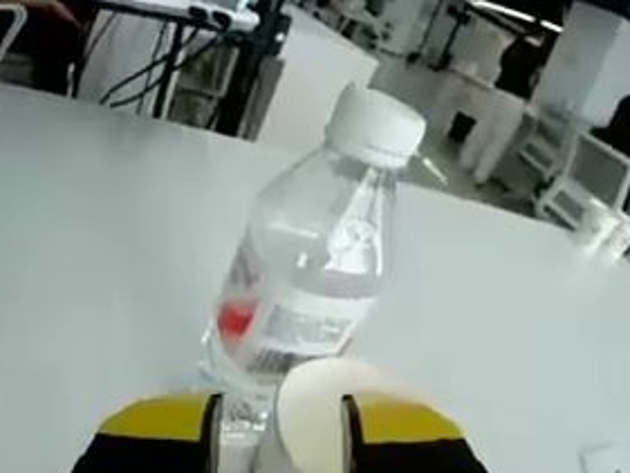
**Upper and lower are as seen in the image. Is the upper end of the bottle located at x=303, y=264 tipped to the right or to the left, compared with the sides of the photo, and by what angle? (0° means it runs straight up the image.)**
28° right.

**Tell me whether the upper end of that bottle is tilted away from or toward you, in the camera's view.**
Toward.

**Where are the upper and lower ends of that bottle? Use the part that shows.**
x=387, y=96 and x=214, y=427

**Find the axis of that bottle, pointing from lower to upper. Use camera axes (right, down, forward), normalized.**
(0.44, -0.85, -0.30)

